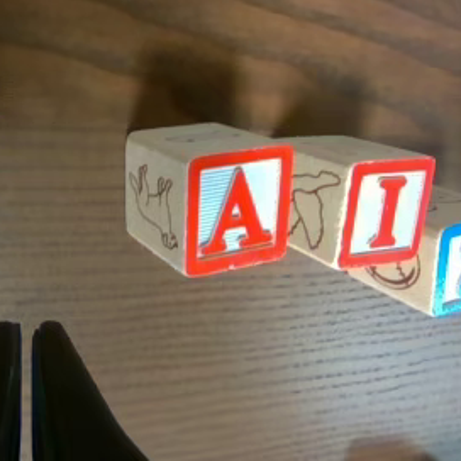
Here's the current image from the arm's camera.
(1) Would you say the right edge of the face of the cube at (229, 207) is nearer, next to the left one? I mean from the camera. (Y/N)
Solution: N
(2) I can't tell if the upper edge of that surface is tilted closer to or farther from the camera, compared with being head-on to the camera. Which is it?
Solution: Closer
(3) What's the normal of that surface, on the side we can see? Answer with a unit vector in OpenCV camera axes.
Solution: [0.60, 0.32, -0.74]
